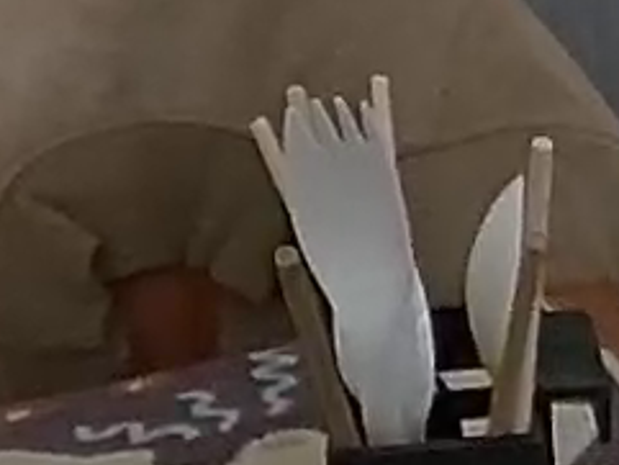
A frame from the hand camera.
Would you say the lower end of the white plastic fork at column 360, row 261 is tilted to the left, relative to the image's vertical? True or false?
false

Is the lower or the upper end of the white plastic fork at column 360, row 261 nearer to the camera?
upper

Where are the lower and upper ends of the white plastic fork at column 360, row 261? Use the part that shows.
column 409, row 441 and column 306, row 83

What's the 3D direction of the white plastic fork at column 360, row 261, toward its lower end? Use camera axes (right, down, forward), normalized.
[0.27, 0.95, 0.16]

